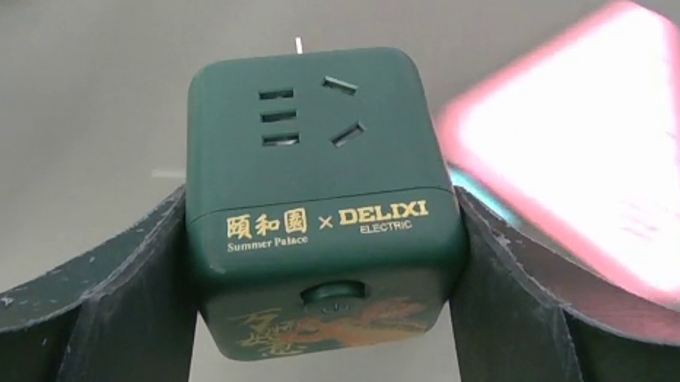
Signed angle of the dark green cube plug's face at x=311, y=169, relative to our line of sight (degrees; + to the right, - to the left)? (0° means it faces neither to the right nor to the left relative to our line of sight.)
0
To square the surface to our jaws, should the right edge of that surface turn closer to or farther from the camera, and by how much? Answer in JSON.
{"turn": "closer", "degrees": 2}
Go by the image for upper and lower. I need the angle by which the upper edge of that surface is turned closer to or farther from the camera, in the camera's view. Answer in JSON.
{"direction": "farther", "degrees": 31}
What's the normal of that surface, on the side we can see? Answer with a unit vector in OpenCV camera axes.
(0.04, -0.48, -0.88)
